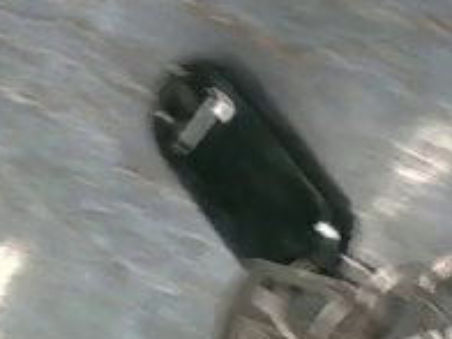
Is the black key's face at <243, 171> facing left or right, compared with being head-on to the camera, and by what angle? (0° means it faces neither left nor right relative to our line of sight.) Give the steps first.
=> Normal (right, down, forward): [-0.55, 0.00, -0.83]
Result: 33 degrees left
